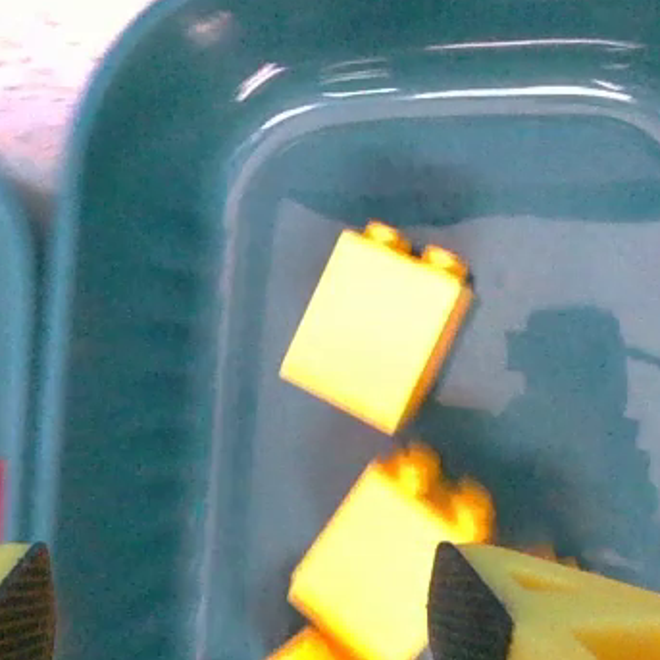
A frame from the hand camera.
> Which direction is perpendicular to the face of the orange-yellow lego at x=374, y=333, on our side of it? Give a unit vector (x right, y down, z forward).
(-0.29, -0.02, -0.96)
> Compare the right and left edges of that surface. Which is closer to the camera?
The right edge
